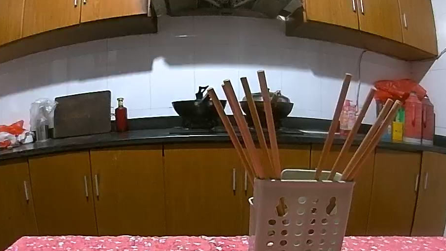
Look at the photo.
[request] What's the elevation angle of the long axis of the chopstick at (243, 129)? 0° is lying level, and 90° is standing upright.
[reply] 61°
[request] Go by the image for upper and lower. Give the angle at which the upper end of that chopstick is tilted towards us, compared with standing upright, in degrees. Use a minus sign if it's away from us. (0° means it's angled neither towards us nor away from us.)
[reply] 22
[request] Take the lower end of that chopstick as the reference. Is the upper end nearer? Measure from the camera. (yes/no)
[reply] yes
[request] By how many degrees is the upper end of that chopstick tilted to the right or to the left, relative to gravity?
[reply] left by 21°
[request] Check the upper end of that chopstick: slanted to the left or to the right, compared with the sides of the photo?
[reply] left
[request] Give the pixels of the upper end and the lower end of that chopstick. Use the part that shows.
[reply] (224, 80) and (261, 179)
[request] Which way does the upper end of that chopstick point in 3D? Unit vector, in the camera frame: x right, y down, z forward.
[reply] (-0.34, -0.88, -0.34)
